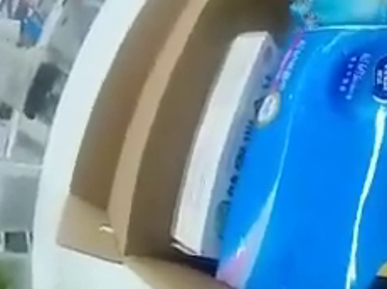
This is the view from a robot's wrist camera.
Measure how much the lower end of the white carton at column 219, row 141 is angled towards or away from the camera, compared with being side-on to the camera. towards the camera by 7 degrees
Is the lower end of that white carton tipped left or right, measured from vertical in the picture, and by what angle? left by 19 degrees
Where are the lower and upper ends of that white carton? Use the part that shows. column 189, row 253 and column 265, row 34
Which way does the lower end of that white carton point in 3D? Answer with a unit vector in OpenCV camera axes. x=-0.39, y=0.92, z=-0.07
